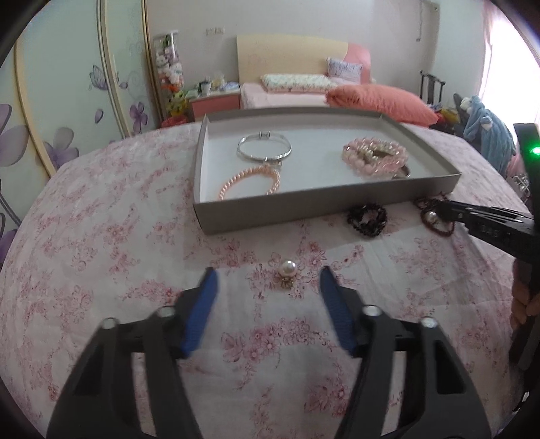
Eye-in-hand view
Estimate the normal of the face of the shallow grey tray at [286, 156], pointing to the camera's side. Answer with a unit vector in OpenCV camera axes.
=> [0.00, -0.66, -0.75]
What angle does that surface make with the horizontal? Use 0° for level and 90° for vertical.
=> 1°
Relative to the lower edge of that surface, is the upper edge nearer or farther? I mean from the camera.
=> farther
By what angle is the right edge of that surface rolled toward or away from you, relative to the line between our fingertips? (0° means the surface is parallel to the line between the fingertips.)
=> toward by 1°
